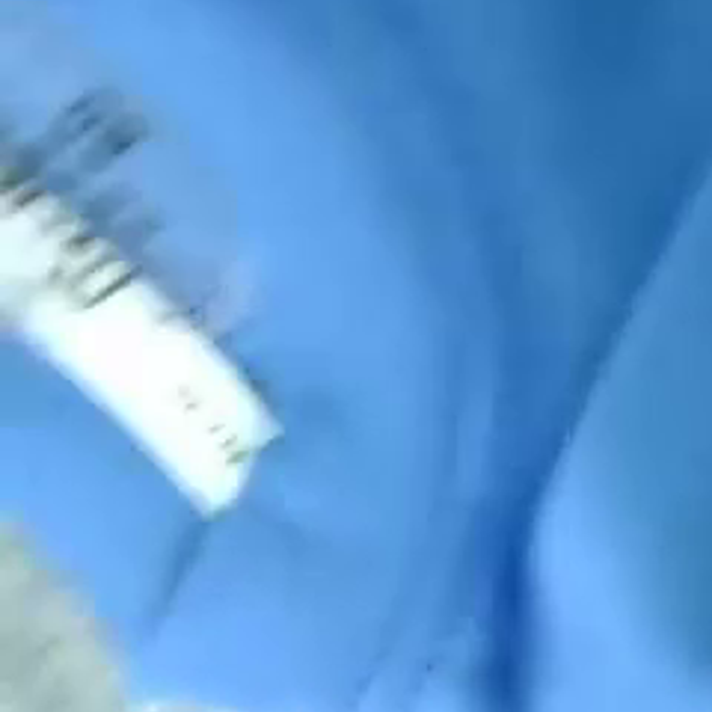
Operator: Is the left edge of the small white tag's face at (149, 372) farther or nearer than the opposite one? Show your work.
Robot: Normal (right, down, forward): x=-0.30, y=0.37, z=-0.88
Result: Farther.
